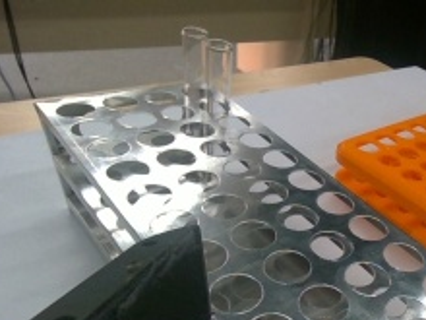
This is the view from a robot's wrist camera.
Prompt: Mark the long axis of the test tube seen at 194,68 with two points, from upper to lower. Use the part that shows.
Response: 195,27 and 193,108

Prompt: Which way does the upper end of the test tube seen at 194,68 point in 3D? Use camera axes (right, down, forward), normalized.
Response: [0.07, -0.82, -0.57]

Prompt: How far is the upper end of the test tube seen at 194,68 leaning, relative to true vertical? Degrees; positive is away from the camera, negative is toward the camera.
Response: -4

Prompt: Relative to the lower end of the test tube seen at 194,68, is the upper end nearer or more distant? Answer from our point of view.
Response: Nearer

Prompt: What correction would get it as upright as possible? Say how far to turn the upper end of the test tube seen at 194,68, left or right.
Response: Turn it left by 5 degrees

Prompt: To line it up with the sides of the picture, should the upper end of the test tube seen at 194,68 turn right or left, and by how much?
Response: Turn it left by 1 degree

